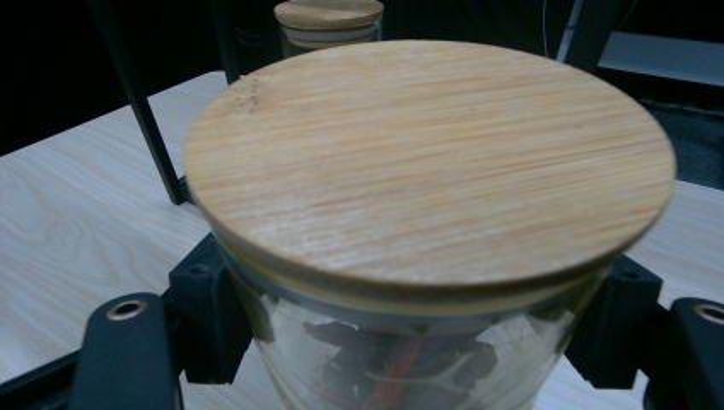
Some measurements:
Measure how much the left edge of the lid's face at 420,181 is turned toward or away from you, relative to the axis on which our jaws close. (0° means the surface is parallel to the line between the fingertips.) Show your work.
Normal (right, down, forward): [-0.02, -0.72, -0.69]
Line between the fingertips: [1.00, 0.01, 0.01]
Result: 2° away
